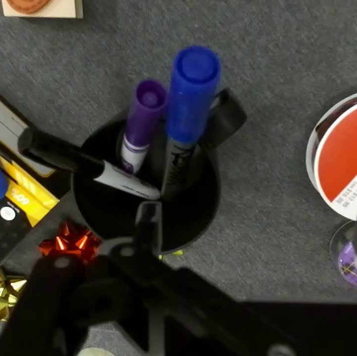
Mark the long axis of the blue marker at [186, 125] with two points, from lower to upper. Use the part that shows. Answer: [171, 199] and [202, 46]
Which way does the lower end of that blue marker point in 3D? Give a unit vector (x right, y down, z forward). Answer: x=-0.07, y=0.29, z=0.95
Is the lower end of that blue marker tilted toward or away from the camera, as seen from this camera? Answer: away
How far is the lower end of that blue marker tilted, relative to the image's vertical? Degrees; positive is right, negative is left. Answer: -12
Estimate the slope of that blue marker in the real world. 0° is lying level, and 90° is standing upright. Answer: 51°
